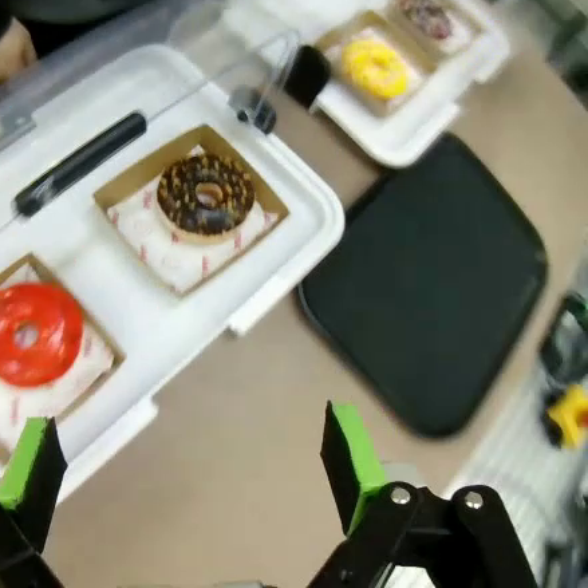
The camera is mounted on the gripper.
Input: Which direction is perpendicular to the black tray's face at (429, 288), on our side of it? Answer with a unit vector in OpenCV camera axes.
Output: [0.35, -0.24, -0.91]
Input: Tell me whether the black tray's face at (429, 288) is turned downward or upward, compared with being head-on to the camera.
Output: up
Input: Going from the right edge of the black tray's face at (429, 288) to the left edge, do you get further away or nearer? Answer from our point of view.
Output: nearer
